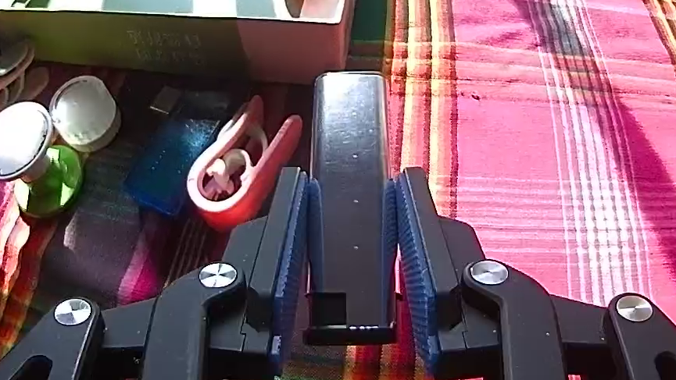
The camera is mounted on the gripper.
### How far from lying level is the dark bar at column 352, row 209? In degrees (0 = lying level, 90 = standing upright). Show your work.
Ends: upper column 349, row 72; lower column 355, row 345
Axis, lower to upper (right, down, forward): (0.00, -0.91, 0.41)
Up: (-0.04, -0.46, -0.89)
Result: 3 deg

